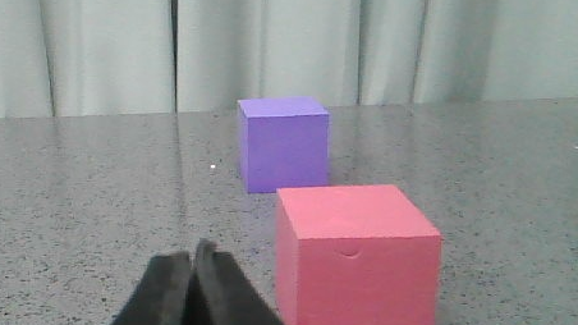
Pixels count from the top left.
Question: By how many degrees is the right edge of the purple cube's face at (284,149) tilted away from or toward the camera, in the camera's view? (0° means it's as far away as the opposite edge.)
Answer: 11 degrees away

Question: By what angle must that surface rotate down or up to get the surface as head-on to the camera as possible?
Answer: turn it 18 degrees up

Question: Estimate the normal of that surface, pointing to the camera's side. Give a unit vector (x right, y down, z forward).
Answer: (0.19, 0.32, -0.93)

